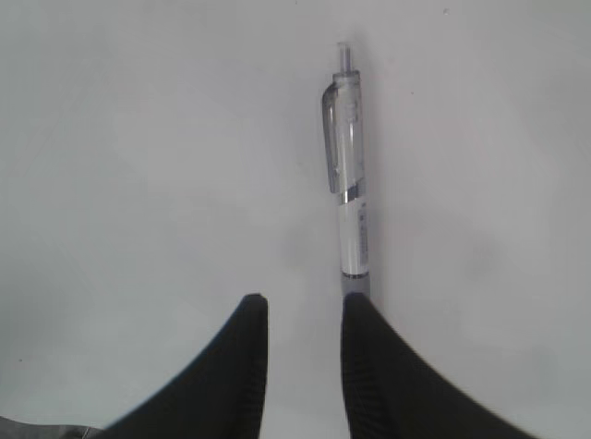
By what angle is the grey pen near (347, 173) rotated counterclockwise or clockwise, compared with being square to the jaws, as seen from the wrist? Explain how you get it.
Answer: Ends: upper (337, 44); lower (358, 296)
Axis, lower to upper (right, down, forward): (-0.10, -0.98, -0.20)
Fingers: (0.01, -0.39, 0.92)
Result: 6 degrees CCW
